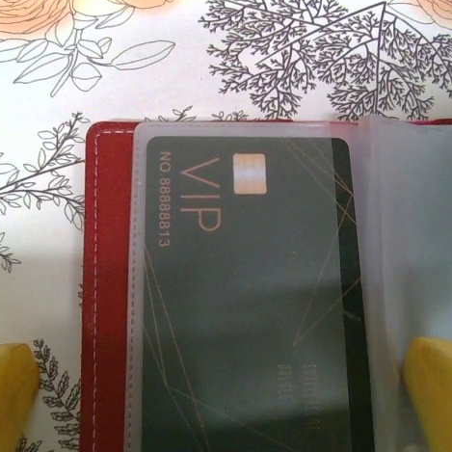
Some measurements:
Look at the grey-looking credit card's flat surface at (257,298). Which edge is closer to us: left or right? The left edge
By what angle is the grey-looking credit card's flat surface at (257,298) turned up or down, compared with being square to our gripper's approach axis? 38 degrees up
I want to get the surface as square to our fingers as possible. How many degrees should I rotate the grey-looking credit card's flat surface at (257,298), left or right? Turn it 4 degrees left
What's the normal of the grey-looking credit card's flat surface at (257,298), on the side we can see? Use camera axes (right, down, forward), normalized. x=0.07, y=-0.21, z=-0.98
